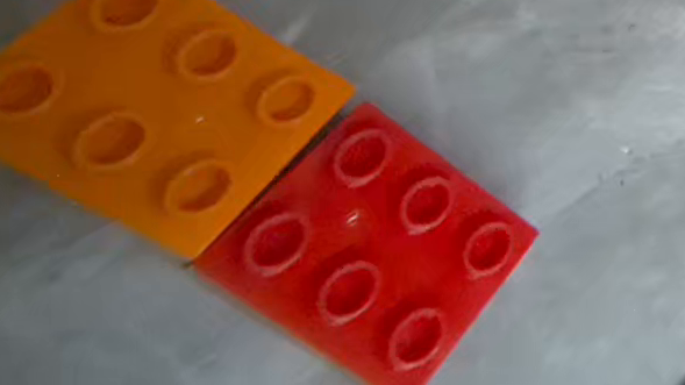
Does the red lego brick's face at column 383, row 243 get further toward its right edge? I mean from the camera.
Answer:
yep
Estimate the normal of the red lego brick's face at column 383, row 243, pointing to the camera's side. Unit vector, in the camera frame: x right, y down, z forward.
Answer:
x=0.15, y=-0.08, z=-0.99
